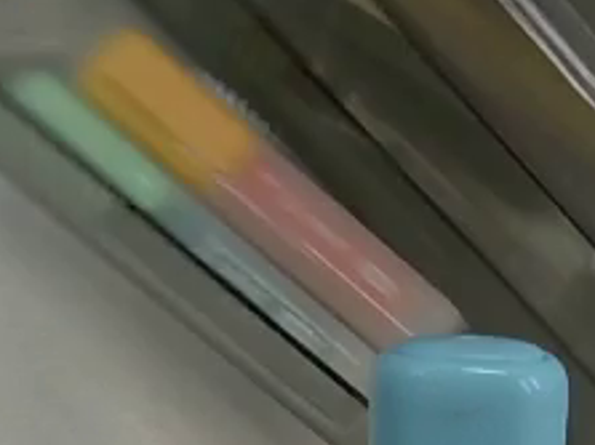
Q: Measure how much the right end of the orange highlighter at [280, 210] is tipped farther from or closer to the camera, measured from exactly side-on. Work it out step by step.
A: Ends: right [441, 351]; left [96, 49]
Axis, left to right (right, down, forward): [0.76, 0.65, -0.02]
Result: 3° closer.
